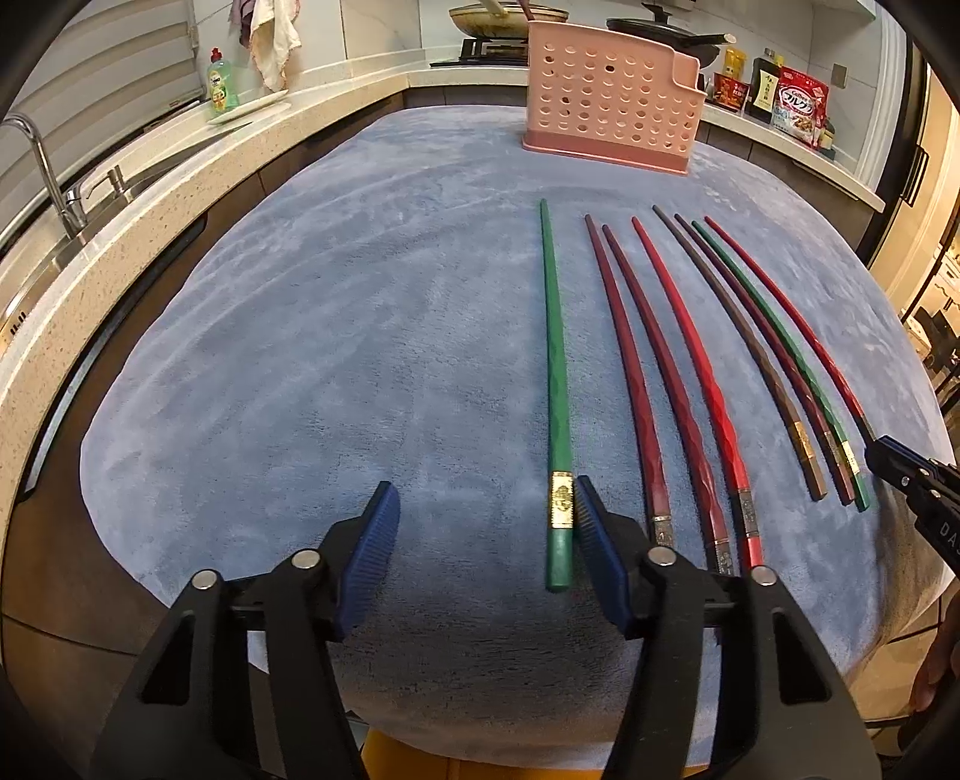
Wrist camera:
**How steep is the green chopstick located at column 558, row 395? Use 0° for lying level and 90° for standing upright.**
0 degrees.

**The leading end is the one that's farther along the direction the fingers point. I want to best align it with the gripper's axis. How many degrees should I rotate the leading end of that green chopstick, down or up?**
Turn it 40 degrees down.

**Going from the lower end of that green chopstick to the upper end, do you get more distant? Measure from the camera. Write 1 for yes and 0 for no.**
1

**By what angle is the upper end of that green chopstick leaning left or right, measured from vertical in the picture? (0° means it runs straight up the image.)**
2 degrees left.

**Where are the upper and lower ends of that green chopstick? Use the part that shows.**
column 543, row 199 and column 558, row 591

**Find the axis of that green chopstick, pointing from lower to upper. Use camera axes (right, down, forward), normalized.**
(0.09, -0.82, 0.57)

